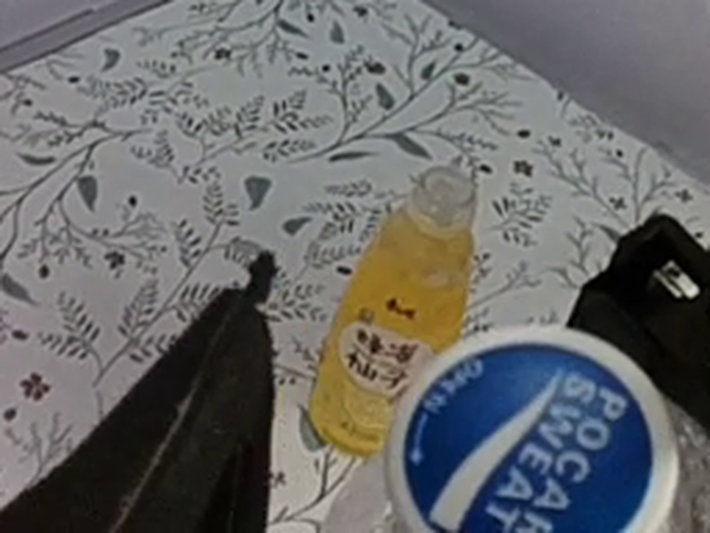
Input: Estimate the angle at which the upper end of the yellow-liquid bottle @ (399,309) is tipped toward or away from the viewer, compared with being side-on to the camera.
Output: 44 degrees toward
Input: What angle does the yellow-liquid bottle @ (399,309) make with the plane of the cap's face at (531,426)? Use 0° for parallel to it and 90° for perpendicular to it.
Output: 53 degrees
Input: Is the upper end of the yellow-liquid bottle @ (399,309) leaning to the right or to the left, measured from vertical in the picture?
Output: right
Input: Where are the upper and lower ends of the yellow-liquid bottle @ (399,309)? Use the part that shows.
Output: (465,174) and (330,443)
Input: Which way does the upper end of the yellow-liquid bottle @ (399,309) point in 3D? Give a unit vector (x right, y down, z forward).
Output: [0.30, -0.69, -0.66]
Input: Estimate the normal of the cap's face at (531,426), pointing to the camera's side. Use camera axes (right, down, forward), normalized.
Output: [-0.20, -0.38, -0.90]
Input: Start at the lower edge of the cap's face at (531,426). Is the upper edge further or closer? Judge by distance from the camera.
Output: further
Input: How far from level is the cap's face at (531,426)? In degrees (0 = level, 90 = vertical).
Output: 25 degrees
